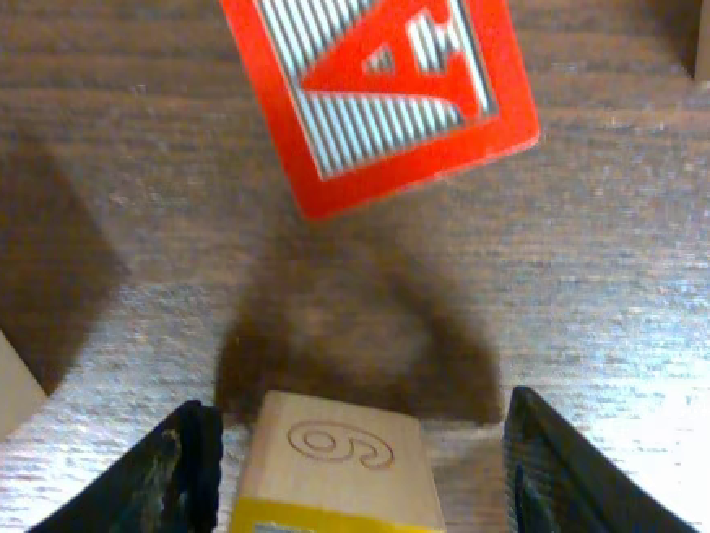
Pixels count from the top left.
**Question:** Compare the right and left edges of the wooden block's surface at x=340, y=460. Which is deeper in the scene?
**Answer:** right

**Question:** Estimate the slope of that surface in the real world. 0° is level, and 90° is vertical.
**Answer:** 87°

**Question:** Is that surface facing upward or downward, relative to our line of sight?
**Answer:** up

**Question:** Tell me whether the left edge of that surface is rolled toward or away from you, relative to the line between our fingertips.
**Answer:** toward

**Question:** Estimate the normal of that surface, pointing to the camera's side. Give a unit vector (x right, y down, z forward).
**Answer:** [0.19, -0.94, -0.27]

